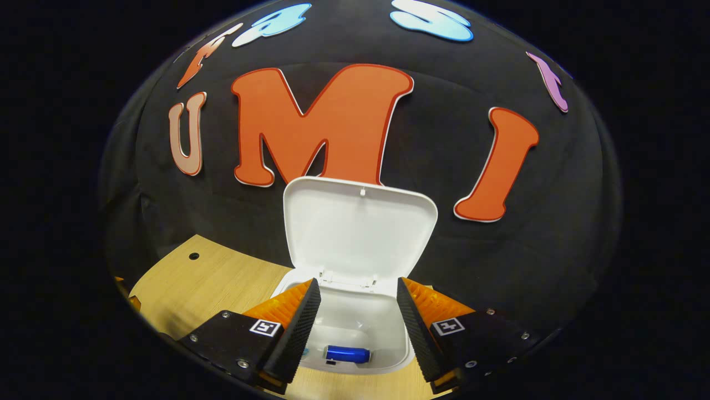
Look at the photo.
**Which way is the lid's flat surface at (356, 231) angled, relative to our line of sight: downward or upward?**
Down

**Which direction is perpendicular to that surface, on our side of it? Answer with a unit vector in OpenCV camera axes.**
[-0.12, 0.44, -0.89]

